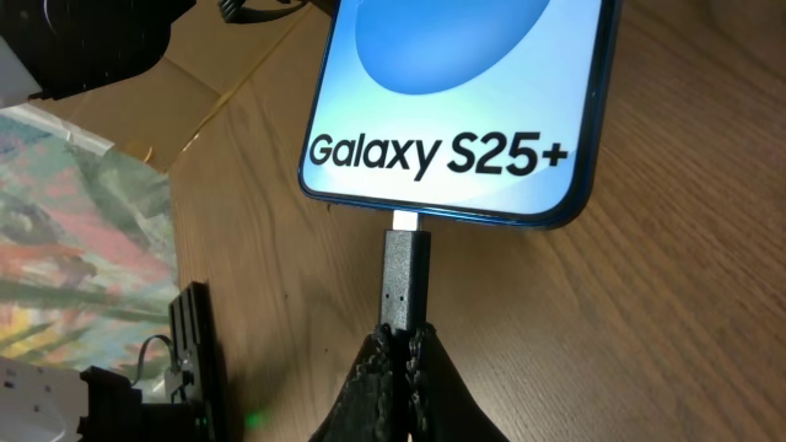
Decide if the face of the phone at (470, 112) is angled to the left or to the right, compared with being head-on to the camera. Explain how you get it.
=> Normal (right, down, forward): x=-0.50, y=-0.18, z=-0.85
Result: To the left.
